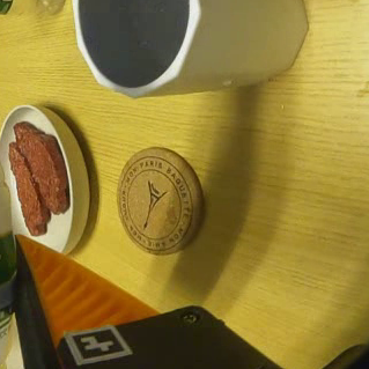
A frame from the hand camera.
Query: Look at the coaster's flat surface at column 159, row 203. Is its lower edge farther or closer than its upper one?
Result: farther
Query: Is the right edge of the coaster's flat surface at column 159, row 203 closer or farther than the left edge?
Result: closer
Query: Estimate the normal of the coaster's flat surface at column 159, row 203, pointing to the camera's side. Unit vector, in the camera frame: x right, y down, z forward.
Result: x=-0.69, y=0.15, z=-0.71
